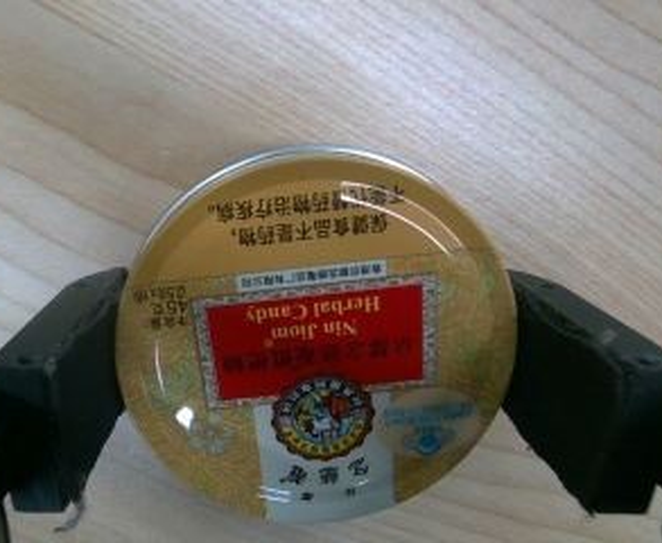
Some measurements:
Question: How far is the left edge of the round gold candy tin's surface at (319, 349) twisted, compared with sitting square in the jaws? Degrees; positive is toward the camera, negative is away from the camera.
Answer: 2

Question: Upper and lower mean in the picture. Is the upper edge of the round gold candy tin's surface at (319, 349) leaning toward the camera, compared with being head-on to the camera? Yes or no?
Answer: yes

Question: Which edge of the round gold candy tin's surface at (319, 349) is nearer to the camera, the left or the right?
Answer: left

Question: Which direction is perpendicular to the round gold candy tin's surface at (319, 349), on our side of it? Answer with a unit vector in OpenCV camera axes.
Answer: x=0.16, y=0.29, z=-0.94

